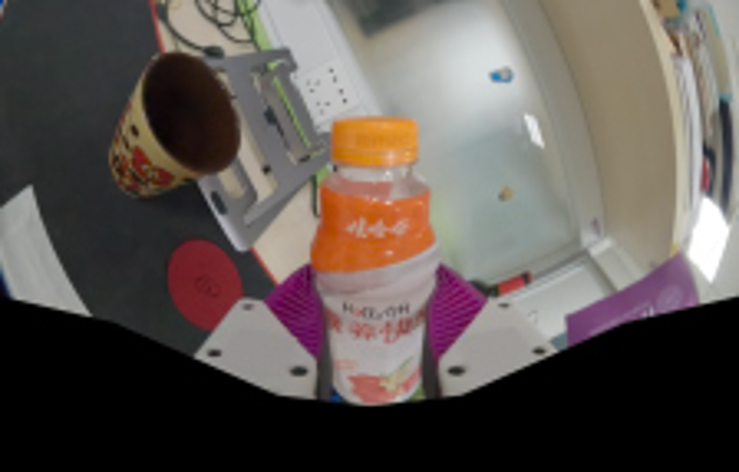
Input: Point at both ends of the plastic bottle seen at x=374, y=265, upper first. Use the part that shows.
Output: x=371, y=119 and x=376, y=404
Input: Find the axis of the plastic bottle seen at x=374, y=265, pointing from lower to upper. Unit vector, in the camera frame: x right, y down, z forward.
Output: (-0.02, -0.97, -0.23)
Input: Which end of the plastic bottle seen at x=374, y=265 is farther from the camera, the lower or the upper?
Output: the lower end
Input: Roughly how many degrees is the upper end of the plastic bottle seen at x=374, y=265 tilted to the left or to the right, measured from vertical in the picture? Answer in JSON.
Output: {"direction": "left", "degrees": 1}
